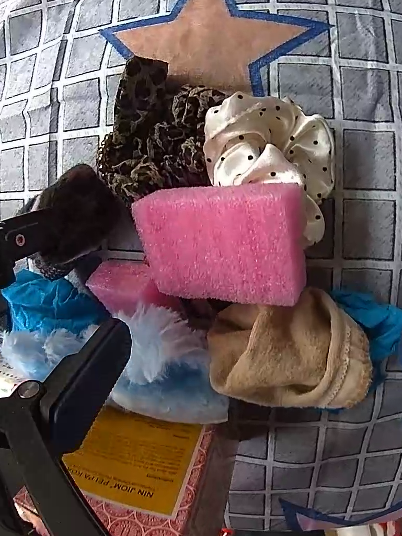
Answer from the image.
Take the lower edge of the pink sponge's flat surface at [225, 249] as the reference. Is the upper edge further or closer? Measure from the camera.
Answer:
closer
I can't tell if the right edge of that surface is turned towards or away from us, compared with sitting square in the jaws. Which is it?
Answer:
towards us
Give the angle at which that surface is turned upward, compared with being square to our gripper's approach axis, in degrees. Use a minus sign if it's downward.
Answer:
-4
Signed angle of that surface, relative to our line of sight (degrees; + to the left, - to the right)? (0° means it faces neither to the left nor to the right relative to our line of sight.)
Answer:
24
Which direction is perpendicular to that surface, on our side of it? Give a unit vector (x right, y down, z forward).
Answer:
x=-0.44, y=0.42, z=-0.79
